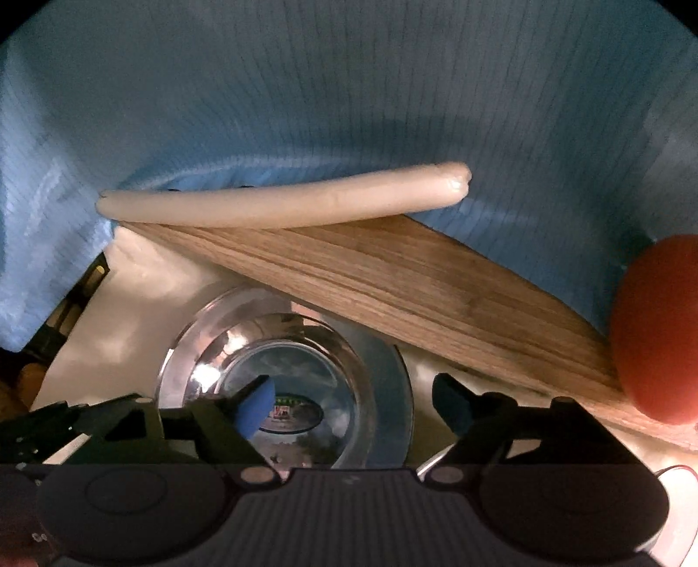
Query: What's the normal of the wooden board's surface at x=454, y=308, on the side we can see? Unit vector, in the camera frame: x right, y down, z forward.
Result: (-0.20, -0.45, -0.87)
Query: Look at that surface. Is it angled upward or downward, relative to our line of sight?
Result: upward
